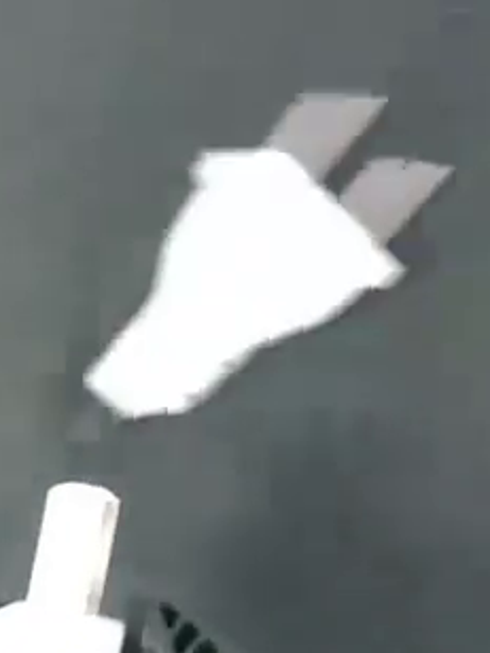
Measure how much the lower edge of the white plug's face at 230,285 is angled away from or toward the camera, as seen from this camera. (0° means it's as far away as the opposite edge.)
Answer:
5° toward
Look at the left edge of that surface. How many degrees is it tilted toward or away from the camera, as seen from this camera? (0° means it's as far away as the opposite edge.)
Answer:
0°
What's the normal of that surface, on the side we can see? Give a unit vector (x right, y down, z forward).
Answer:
x=0.02, y=-0.04, z=-1.00
